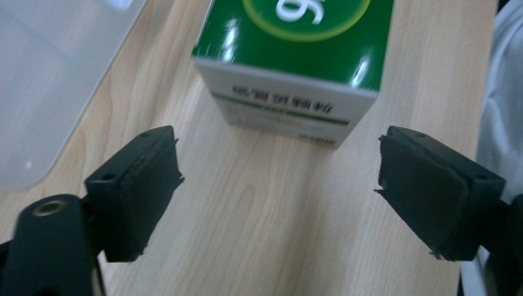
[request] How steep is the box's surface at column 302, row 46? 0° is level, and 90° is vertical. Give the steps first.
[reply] Normal (right, down, forward): (-0.07, -0.22, -0.97)
Up: (-0.08, -0.26, -0.96)
Result: 2°.
